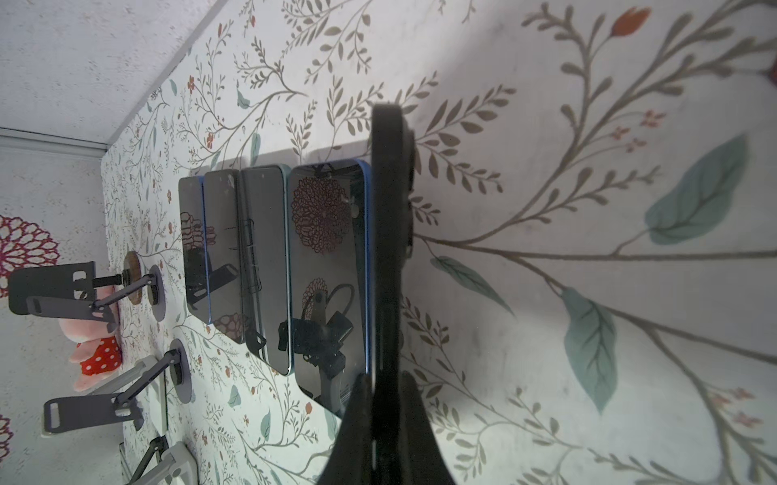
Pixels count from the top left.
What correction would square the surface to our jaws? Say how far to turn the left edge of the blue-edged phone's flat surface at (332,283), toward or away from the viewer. turn it 38 degrees toward the viewer
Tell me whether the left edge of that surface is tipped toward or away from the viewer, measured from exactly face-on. away from the viewer
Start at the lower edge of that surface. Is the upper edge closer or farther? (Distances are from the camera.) closer
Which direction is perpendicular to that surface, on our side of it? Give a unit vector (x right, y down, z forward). [-0.60, 0.10, -0.79]
